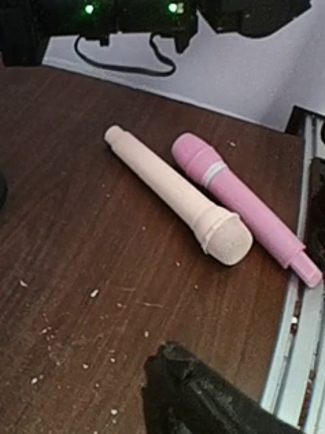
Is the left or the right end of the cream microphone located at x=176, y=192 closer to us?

right

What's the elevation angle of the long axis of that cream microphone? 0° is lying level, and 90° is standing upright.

6 degrees

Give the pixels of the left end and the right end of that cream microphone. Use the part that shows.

x=106, y=132 and x=245, y=255

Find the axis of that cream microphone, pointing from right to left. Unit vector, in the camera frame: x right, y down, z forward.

(-0.61, -0.58, 0.53)

